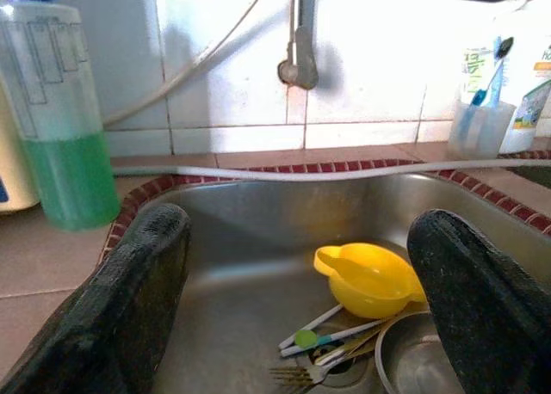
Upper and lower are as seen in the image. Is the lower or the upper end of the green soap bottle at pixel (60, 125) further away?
lower
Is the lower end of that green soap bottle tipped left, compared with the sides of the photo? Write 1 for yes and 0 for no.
0
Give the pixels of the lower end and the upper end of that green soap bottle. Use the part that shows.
(85, 229) and (28, 0)
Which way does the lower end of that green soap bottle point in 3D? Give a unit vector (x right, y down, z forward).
x=-0.05, y=0.90, z=0.44
